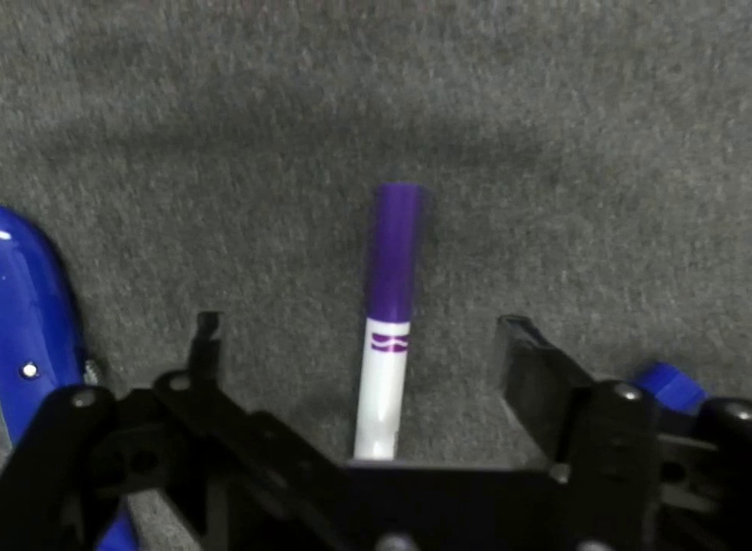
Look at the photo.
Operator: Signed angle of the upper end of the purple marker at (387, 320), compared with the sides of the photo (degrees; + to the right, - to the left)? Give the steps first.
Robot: Ends: upper (402, 183); lower (372, 461)
Result: 6
